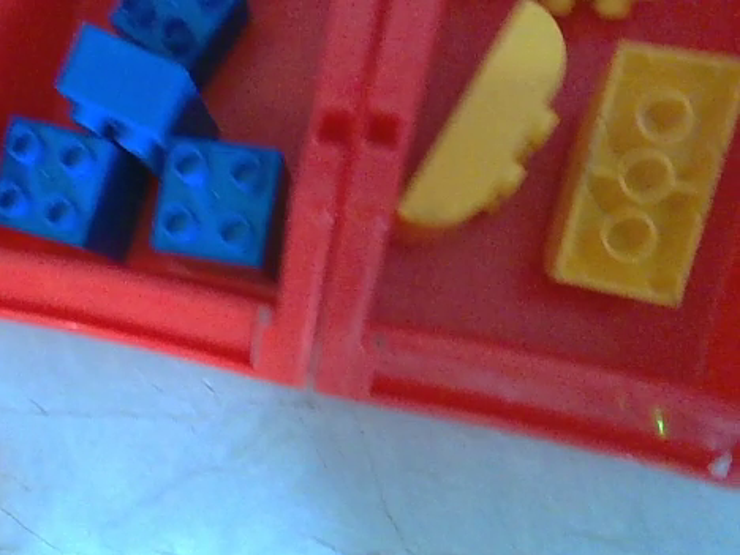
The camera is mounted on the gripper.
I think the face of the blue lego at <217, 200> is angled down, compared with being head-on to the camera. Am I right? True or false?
False

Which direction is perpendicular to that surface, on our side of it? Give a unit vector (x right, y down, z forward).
(0.01, -0.10, -1.00)

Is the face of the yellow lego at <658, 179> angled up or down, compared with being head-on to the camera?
Up

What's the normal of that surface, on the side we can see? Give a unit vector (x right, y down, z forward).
(-0.02, -0.13, -0.99)

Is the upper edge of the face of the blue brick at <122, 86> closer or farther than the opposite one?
Farther

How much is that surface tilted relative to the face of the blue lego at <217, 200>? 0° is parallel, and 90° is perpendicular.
4°

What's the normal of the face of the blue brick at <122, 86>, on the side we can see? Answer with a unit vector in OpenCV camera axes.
(0.09, -0.09, -0.99)

